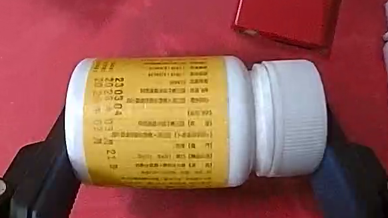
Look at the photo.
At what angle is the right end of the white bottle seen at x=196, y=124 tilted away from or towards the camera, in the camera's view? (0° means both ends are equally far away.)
Away from the camera by 3 deg.
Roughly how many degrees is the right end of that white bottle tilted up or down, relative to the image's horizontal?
Up by 1 deg.
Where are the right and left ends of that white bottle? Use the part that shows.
x=327, y=118 and x=65, y=123
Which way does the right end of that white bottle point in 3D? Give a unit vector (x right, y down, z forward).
x=1.00, y=-0.02, z=0.05
